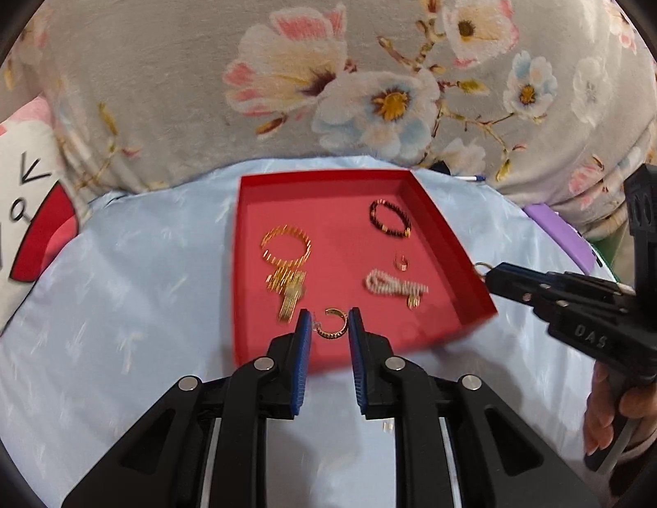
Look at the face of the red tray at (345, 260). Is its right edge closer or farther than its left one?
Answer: Farther.
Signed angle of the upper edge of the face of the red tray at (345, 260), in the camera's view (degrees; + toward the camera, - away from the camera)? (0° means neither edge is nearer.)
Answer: -38
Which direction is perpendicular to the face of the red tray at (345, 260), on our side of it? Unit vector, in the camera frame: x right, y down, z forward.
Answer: x=0.10, y=-0.62, z=-0.77
